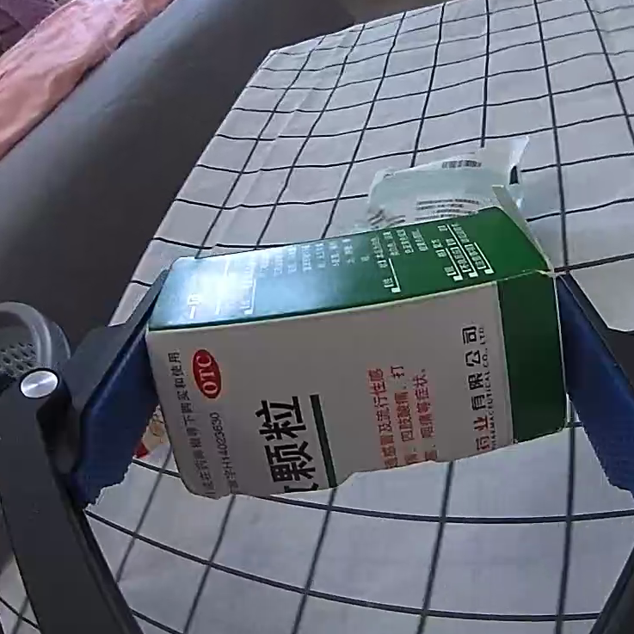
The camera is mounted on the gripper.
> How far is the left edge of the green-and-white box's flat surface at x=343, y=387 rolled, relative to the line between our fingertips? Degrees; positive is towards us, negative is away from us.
3
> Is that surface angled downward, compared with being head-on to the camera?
yes
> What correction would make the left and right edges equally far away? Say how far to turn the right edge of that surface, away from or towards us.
0°
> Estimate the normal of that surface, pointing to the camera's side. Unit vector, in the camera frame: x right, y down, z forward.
(-0.04, 0.21, -0.98)
